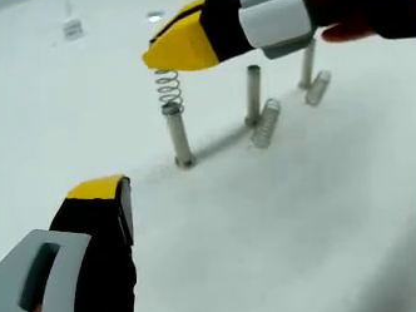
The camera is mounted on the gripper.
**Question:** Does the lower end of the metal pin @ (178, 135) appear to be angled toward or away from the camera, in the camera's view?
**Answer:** away

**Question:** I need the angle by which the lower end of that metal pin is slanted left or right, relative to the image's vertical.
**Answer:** right by 15°

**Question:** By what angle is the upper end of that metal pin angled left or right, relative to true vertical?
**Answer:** 0°

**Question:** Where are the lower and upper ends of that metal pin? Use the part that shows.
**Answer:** (187, 168) and (170, 102)

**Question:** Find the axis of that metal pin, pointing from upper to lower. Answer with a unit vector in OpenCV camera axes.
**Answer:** [0.12, 0.66, 0.75]

